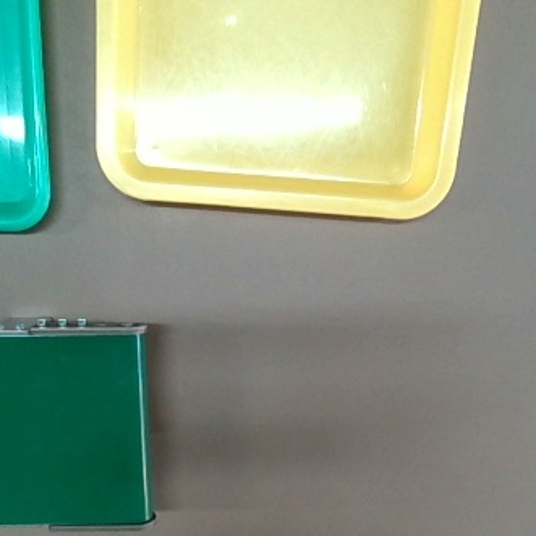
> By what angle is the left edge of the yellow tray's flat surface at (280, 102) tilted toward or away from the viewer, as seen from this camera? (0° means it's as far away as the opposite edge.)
4 deg toward the viewer
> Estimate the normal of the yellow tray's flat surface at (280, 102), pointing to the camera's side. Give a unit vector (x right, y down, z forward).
x=0.04, y=0.09, z=-1.00
